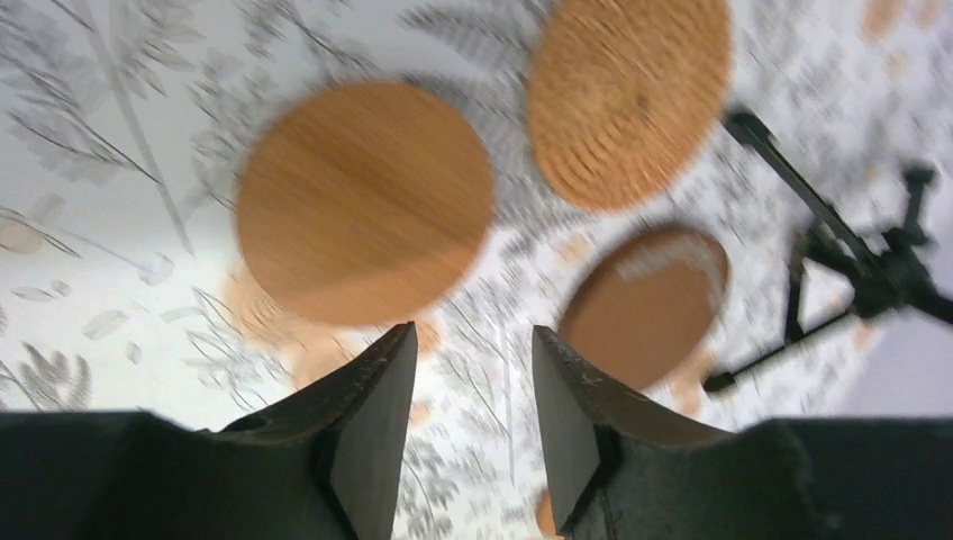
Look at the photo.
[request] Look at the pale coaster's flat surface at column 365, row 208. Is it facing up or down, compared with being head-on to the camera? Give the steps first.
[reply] Normal (right, down, forward): (0.38, 0.45, -0.81)
Result: Down.
